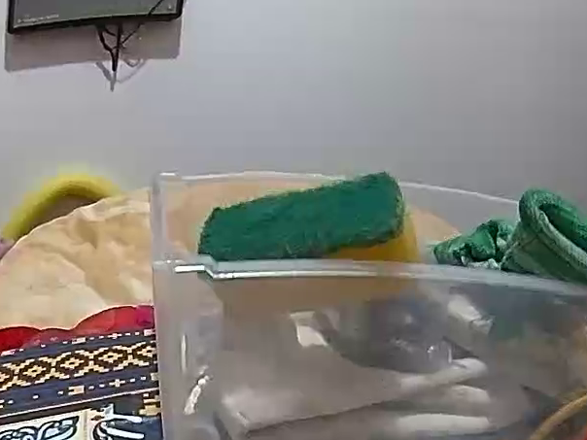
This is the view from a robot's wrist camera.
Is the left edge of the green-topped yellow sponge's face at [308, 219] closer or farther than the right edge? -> farther
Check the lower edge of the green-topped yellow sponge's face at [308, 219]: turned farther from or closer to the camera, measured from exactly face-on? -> closer
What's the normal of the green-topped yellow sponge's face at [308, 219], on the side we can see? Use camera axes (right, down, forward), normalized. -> [-0.31, -0.73, -0.61]
